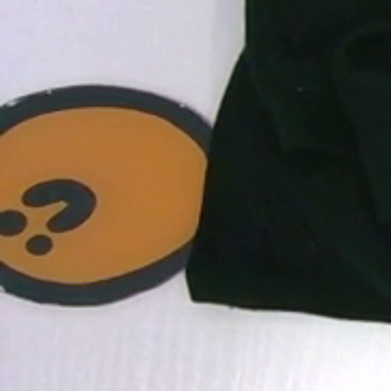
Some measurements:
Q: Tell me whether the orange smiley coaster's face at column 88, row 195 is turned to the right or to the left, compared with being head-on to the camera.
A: left
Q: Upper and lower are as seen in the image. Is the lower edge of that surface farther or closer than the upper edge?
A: closer
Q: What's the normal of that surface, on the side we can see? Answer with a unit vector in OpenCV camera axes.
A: (-0.41, -0.18, -0.89)
